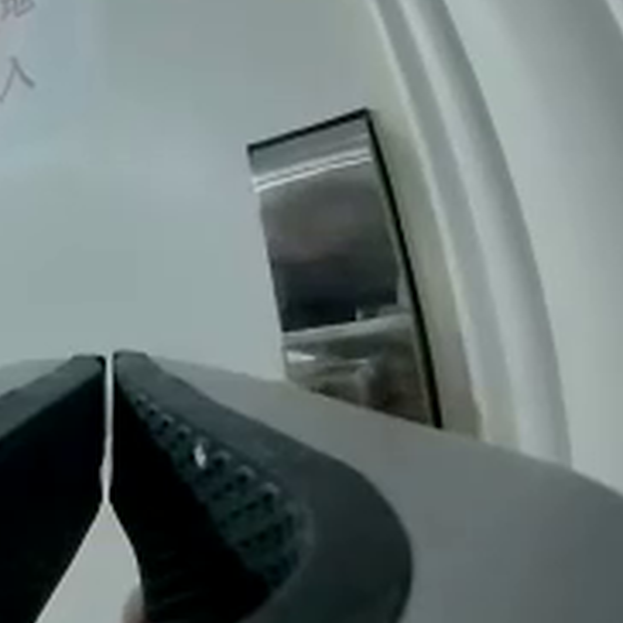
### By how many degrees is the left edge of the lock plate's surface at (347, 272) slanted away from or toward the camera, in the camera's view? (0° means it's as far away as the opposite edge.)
Away by 11 degrees.

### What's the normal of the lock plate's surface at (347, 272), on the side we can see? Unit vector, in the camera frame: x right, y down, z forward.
x=-0.26, y=0.03, z=-0.96

